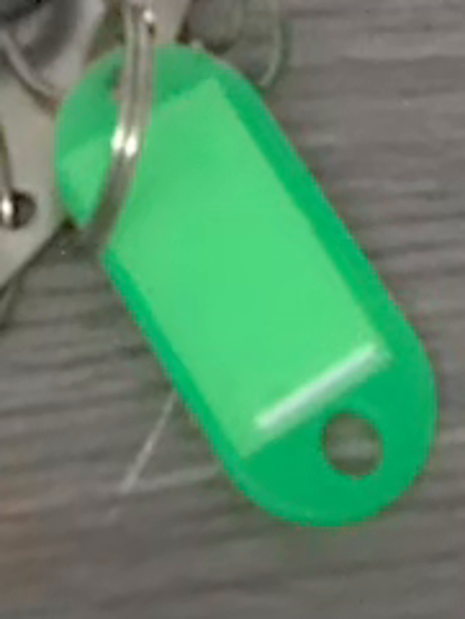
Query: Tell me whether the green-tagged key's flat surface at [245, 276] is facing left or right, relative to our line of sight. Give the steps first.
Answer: Normal (right, down, forward): x=-0.18, y=-0.33, z=-0.93
Result: left
